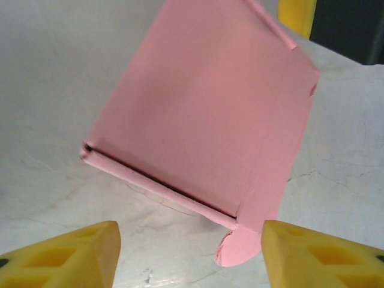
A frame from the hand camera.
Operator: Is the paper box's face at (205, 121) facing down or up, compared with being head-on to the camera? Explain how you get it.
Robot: Normal (right, down, forward): (0.50, -0.07, -0.86)
Result: up
